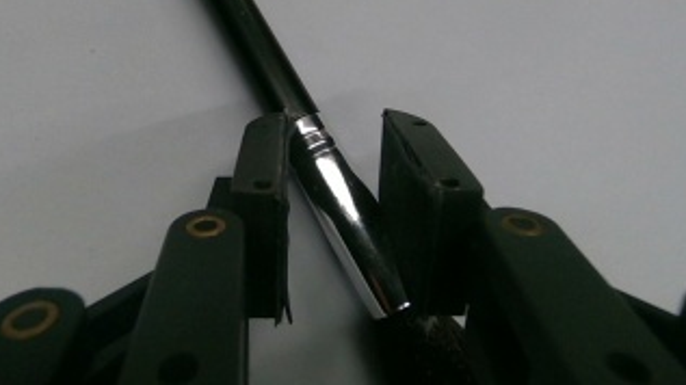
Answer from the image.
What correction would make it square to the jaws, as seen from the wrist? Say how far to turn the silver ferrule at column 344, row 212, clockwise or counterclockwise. Turn it CW by 28°
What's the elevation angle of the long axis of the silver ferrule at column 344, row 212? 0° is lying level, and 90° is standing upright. 1°
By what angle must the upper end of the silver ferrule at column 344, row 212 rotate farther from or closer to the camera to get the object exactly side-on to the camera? Turn it closer to the camera by 2°
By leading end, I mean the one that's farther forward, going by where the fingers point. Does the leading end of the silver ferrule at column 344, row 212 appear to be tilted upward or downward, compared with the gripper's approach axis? Up
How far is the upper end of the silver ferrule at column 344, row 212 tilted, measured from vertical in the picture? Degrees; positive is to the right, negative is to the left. -26
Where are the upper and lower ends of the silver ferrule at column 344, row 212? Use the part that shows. column 299, row 118 and column 393, row 313
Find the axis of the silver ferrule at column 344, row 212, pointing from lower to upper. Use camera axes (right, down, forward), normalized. x=-0.43, y=-0.90, z=0.07
